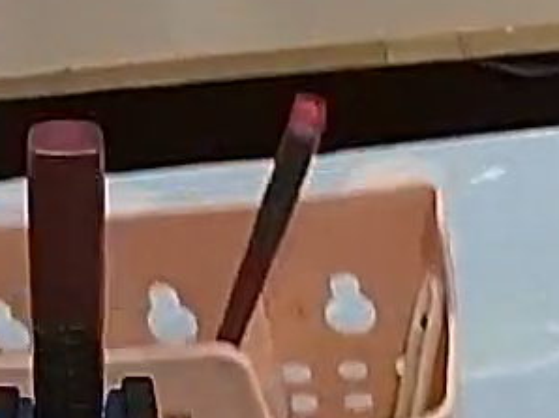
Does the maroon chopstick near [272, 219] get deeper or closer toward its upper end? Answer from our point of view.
Closer
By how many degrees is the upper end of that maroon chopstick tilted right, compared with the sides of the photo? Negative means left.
20
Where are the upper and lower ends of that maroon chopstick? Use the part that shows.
[315, 94] and [227, 344]
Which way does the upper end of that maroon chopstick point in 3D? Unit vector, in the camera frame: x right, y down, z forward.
x=0.24, y=-0.69, z=-0.69
